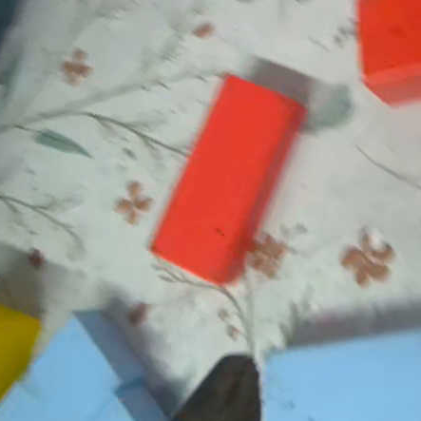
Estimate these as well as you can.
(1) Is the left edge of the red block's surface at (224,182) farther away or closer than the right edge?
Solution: farther away
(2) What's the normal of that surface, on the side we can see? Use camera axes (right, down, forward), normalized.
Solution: x=-0.50, y=-0.10, z=-0.86
